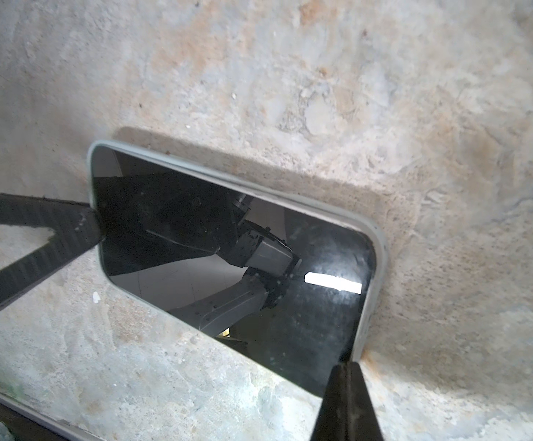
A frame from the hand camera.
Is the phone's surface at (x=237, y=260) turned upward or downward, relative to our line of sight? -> Down
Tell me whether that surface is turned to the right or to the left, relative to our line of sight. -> Left
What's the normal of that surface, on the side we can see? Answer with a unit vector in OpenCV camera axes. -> (-0.53, 0.20, -0.83)
